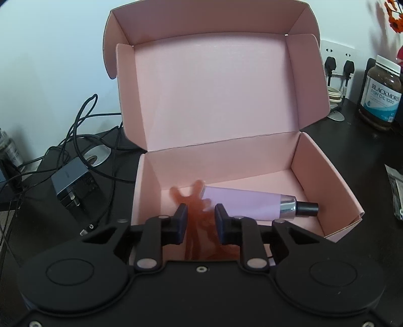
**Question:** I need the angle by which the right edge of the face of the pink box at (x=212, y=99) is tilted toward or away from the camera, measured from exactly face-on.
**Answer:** 9 degrees away

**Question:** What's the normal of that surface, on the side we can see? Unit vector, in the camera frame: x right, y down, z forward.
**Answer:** (0.09, 0.31, -0.94)

